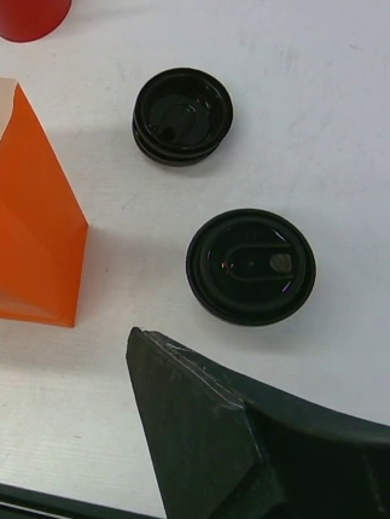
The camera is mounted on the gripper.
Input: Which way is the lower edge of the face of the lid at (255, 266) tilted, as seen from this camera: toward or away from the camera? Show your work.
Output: Normal (right, down, forward): x=0.00, y=-0.18, z=-0.98
Result: Toward the camera.
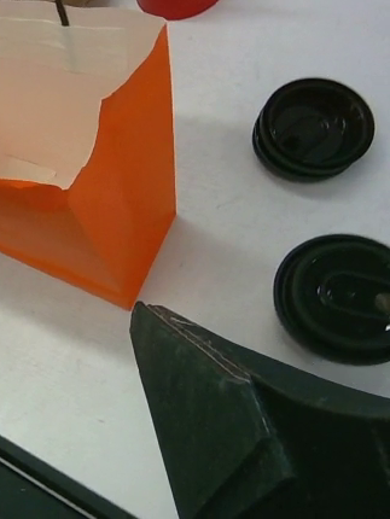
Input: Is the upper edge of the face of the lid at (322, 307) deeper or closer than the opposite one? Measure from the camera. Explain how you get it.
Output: Normal (right, down, forward): x=-0.04, y=-0.25, z=-0.97
Result: Deeper.
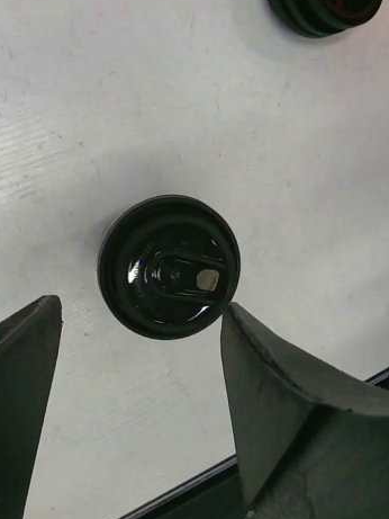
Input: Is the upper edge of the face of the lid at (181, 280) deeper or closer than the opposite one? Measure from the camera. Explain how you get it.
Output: Normal (right, down, forward): x=0.32, y=0.19, z=-0.93
Result: Closer.
